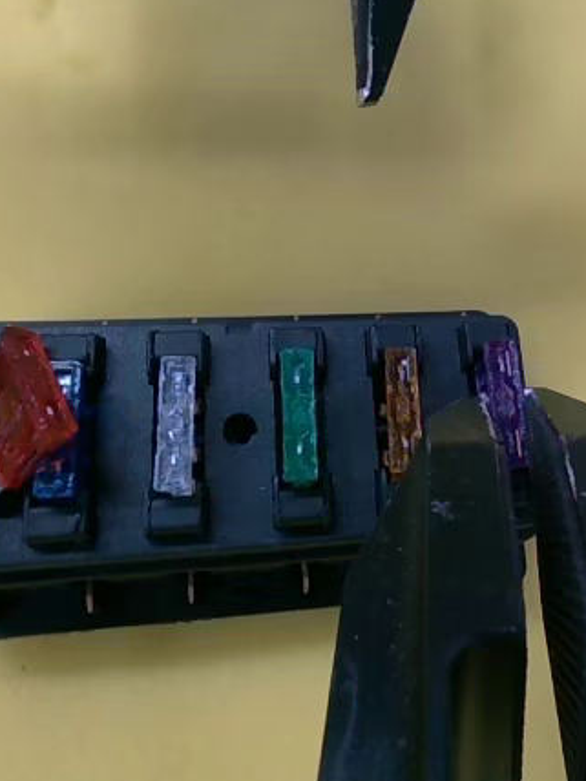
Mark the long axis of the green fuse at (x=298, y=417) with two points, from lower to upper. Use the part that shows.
(x=300, y=486) and (x=296, y=349)
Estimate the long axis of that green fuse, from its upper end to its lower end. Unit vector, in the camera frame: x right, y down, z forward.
(0.03, 0.94, -0.35)
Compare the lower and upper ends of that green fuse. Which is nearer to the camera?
lower
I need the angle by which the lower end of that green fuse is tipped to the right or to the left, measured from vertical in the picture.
2° right
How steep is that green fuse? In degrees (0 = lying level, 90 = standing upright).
7°
